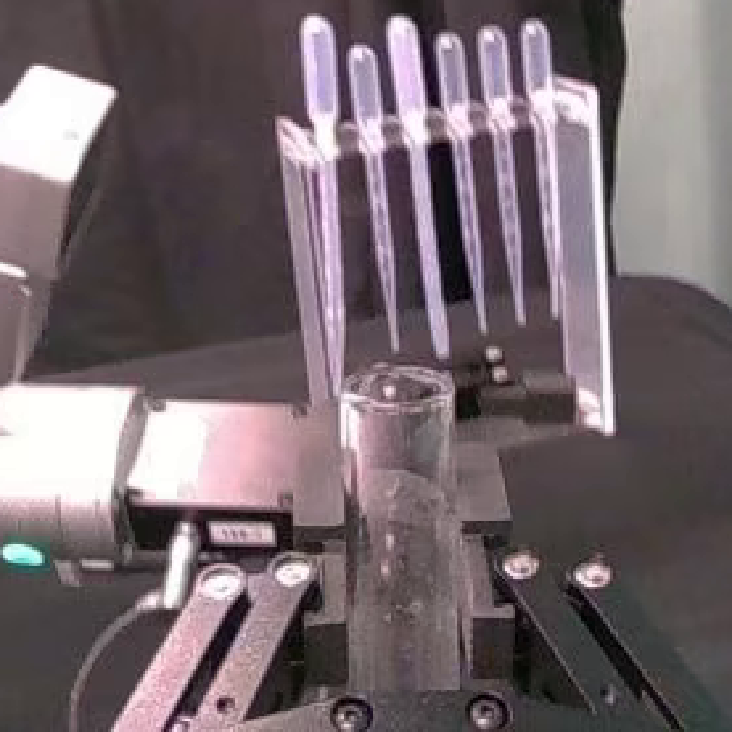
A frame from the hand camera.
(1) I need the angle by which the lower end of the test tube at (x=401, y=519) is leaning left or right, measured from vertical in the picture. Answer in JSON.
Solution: {"direction": "none", "degrees": 0}
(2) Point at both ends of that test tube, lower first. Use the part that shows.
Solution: (x=401, y=690) and (x=401, y=363)
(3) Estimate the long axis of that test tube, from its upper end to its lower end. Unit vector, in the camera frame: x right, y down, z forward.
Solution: (-0.01, 1.00, 0.02)
